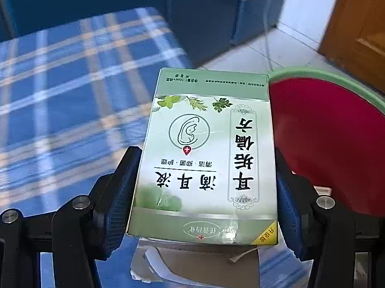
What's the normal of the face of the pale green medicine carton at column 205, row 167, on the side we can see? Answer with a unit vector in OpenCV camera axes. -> [-0.05, -0.45, -0.89]
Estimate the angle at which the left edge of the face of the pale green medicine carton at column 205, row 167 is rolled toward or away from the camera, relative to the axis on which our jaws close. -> 1° away.
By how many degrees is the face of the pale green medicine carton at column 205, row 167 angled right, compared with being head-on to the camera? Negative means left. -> 0
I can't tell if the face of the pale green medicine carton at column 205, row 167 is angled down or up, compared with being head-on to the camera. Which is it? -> Up.
